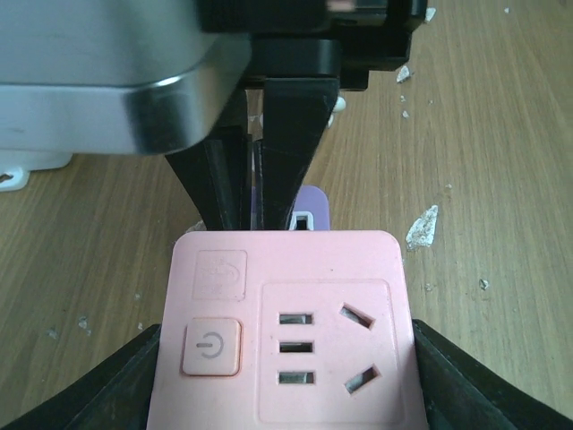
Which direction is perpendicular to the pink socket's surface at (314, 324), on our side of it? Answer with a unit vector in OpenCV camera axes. [-0.01, -0.47, -0.88]
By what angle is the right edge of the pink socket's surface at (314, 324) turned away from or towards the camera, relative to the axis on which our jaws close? 0°.
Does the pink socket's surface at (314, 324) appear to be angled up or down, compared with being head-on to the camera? Up.
